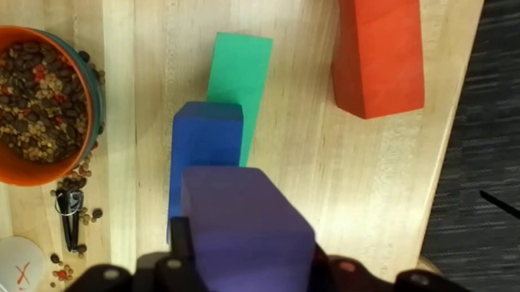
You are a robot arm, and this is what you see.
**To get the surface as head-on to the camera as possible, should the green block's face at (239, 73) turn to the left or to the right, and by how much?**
0°

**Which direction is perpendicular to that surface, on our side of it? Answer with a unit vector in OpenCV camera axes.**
[0.05, 0.19, -0.98]

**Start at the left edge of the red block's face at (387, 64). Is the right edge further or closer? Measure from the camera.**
Further

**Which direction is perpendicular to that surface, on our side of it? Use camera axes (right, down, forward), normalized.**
[0.07, 0.19, -0.98]

